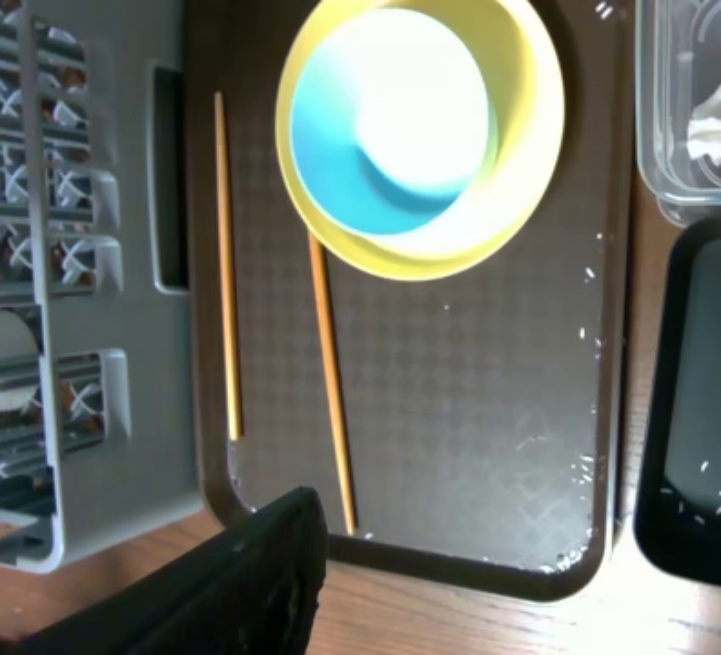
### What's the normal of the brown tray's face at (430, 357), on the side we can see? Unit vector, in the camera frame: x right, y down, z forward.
(-0.55, 0.11, -0.83)

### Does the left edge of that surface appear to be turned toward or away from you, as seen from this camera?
Away.

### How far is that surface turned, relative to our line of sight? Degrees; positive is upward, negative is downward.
-10

